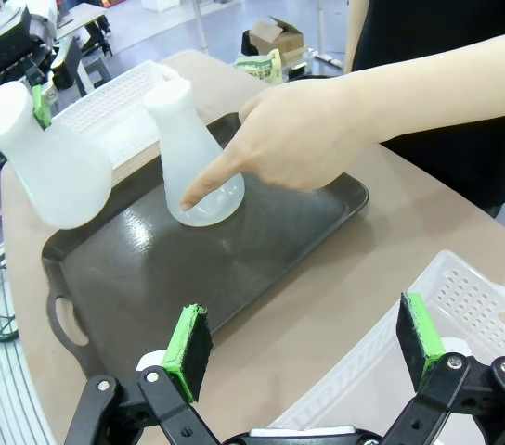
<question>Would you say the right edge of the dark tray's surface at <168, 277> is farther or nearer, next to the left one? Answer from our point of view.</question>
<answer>nearer</answer>
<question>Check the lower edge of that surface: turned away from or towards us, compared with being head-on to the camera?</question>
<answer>towards us</answer>
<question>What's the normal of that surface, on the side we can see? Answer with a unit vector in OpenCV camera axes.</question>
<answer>x=-0.18, y=-0.60, z=-0.78</answer>
